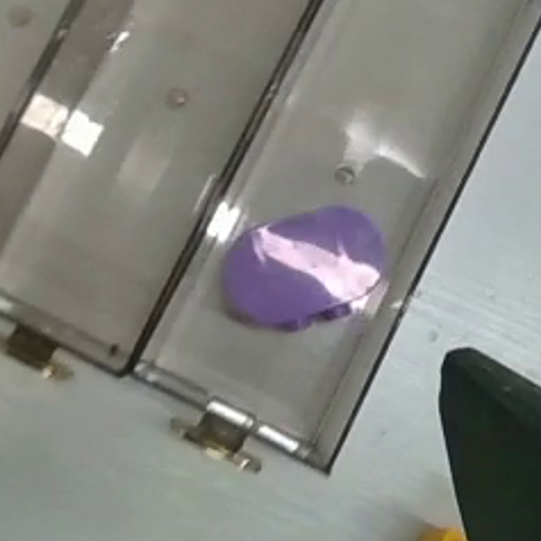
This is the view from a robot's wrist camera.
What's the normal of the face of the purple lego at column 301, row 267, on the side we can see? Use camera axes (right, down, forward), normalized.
(0.04, -0.08, -1.00)
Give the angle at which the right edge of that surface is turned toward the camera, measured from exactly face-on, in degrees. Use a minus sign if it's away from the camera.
-4
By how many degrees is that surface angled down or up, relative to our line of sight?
up by 5°
